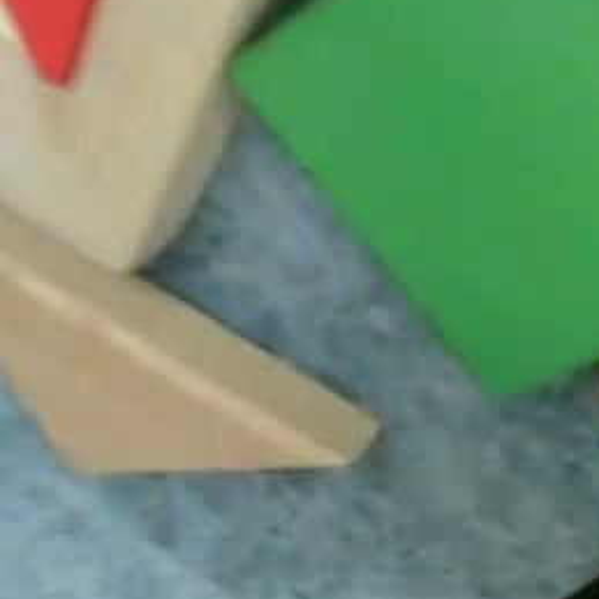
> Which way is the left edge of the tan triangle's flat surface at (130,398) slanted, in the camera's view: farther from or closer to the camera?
Farther
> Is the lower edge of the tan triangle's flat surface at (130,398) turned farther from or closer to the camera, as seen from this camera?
Farther
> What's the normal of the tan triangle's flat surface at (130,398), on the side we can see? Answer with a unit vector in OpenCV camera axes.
[-0.52, 0.51, -0.68]
